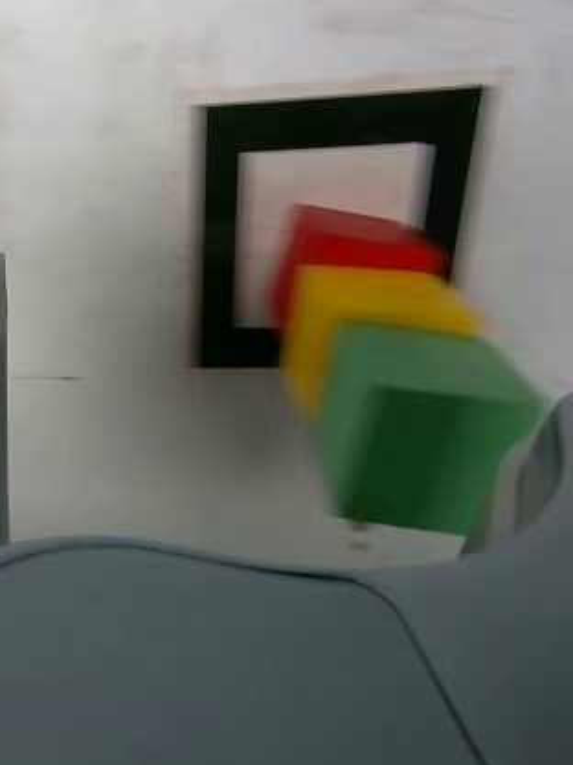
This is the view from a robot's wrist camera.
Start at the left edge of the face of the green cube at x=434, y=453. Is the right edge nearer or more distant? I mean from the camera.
More distant

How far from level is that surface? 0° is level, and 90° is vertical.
4 degrees

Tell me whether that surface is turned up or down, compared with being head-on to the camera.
Down

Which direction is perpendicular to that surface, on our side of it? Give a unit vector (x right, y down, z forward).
x=0.10, y=0.45, z=-0.89

